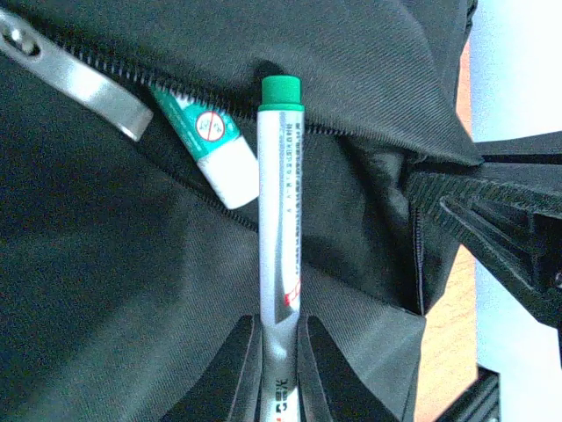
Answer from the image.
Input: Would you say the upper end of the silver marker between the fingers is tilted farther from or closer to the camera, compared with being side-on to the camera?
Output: Closer to the camera.
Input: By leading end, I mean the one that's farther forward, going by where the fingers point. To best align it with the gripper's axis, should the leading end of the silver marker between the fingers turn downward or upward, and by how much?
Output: Turn it 75° downward.
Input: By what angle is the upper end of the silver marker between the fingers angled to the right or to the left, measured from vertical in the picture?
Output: 0°.
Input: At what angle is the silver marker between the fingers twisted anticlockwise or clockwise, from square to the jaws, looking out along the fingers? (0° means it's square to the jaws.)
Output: 1° clockwise.
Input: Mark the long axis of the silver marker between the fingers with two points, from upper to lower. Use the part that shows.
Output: (281, 75) and (278, 421)
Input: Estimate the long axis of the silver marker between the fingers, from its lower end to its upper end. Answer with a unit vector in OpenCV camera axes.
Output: x=0.01, y=-0.99, z=-0.16
